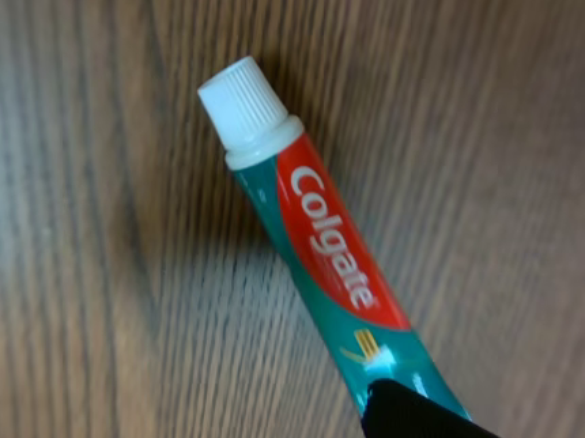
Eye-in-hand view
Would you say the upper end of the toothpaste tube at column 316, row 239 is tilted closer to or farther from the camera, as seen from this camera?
Closer
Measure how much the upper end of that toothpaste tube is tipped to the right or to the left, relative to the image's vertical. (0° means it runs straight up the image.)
Left by 28°
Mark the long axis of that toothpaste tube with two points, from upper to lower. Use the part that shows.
column 226, row 69 and column 419, row 433
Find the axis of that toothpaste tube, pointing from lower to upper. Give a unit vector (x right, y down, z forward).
(-0.43, -0.81, -0.39)
